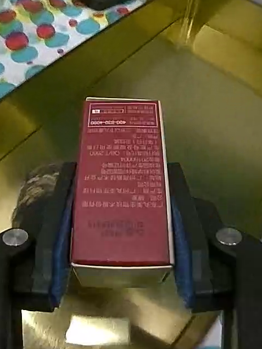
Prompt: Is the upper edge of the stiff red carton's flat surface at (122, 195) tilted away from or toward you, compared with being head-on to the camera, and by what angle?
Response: 27° away from me

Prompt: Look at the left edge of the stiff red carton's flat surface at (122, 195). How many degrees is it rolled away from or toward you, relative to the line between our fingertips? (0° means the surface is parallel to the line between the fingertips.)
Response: 3° away from me

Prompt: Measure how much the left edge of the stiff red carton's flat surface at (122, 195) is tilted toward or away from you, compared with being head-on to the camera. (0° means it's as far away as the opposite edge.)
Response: 3° away from me

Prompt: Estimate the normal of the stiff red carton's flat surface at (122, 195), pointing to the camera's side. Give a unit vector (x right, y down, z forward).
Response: [-0.03, -0.50, -0.86]

